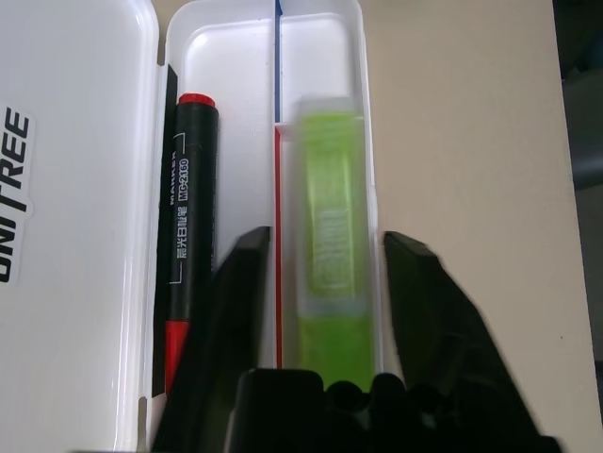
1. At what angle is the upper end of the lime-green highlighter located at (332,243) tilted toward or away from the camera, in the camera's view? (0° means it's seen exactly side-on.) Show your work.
Ends: upper (328,100); lower (336,390)
Axis, lower to upper (right, down, forward): x=-0.01, y=-0.97, z=0.23
Result: away from the camera by 13 deg
